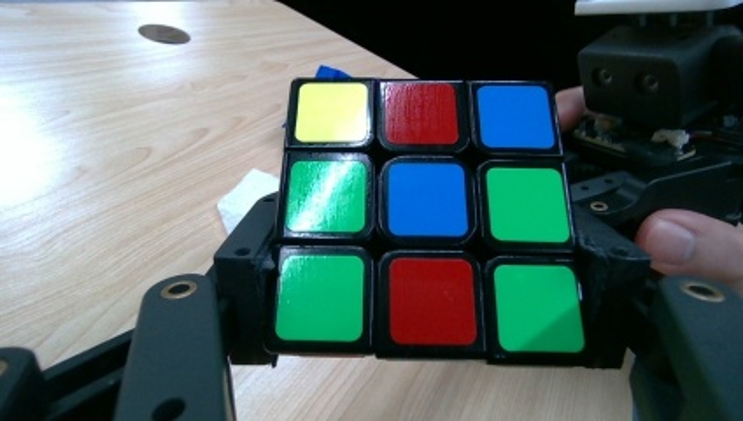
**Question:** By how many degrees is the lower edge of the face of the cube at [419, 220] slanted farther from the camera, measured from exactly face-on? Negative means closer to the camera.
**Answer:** -16

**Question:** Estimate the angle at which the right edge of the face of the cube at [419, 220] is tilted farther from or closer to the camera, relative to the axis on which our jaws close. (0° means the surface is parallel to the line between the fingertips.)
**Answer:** closer to the camera by 3°

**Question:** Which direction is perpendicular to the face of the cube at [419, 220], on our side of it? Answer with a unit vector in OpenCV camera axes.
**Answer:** (-0.05, -0.30, -0.95)

